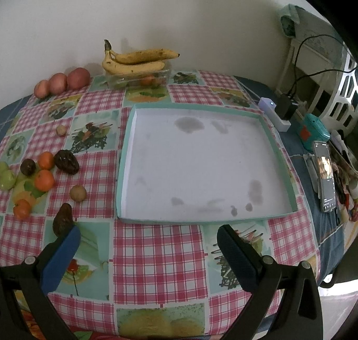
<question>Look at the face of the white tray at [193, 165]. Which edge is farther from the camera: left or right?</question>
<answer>right</answer>
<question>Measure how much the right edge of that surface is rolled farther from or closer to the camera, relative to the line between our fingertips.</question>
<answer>closer by 3 deg</answer>
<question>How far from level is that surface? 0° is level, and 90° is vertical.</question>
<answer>1 deg</answer>
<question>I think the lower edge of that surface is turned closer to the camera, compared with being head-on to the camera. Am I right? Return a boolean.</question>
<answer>true</answer>
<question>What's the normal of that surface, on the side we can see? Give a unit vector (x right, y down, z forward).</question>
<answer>[0.12, -0.52, -0.84]</answer>
